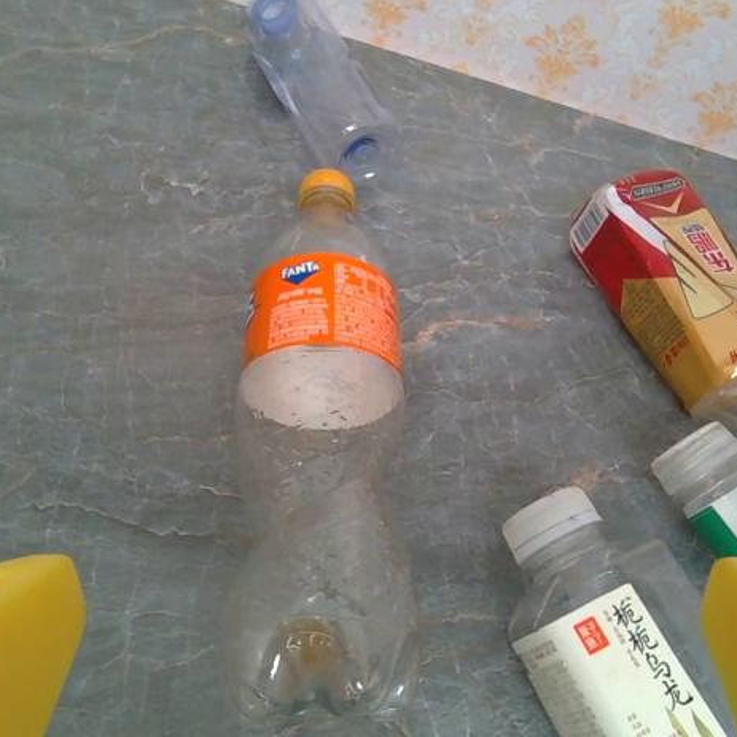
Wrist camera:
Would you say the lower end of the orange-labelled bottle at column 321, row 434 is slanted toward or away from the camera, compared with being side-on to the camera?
toward
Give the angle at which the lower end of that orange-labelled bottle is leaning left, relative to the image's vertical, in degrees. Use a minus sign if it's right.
-2
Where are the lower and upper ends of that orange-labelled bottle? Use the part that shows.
column 329, row 723 and column 315, row 171
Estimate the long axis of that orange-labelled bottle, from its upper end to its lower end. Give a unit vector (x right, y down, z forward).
x=0.06, y=0.87, z=-0.49
